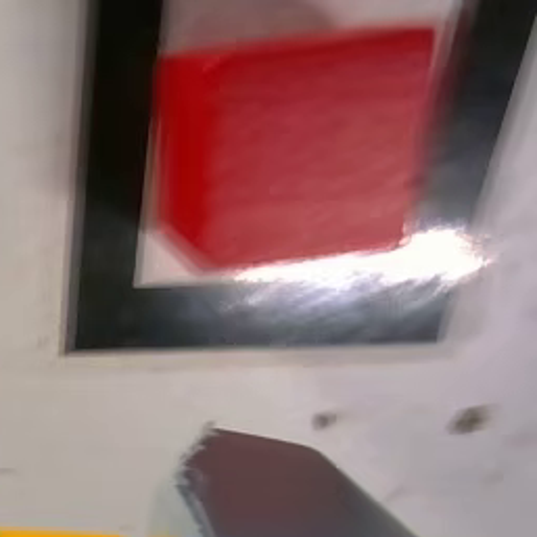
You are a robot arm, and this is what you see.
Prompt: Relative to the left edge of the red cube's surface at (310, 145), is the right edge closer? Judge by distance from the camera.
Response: No

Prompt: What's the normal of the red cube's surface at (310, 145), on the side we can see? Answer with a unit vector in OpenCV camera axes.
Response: (0.28, 0.25, -0.93)

